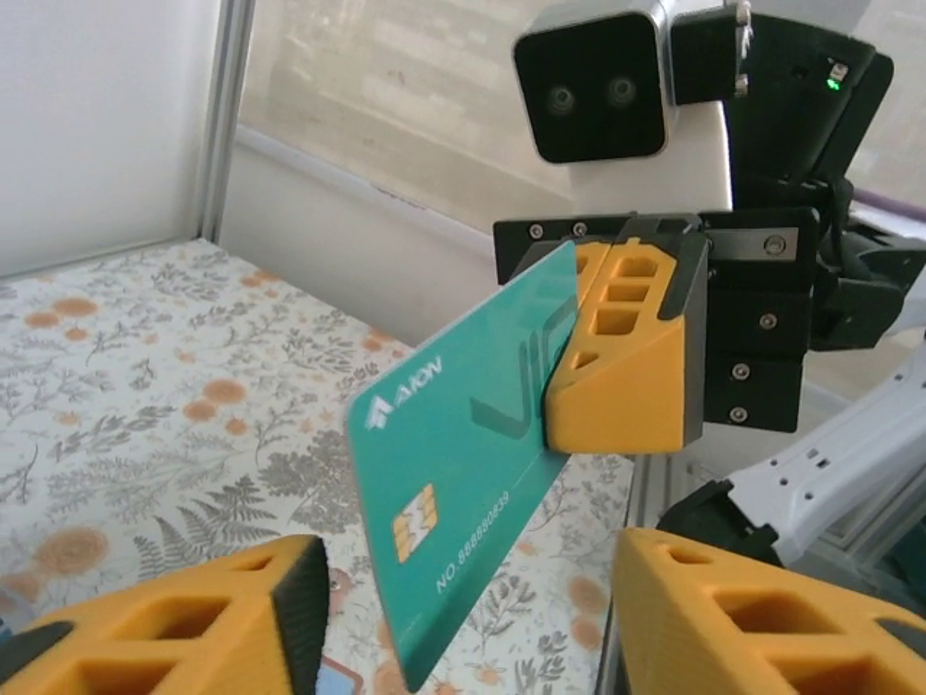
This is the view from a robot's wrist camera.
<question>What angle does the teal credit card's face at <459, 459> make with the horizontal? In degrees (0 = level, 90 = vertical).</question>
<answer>63°</answer>
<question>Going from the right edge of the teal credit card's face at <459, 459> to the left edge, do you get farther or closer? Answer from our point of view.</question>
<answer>Closer</answer>
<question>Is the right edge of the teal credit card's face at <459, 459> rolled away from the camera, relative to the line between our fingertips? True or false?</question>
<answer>True</answer>
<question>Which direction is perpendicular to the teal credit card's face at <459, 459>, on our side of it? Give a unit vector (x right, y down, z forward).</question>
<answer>(0.87, 0.05, -0.49)</answer>
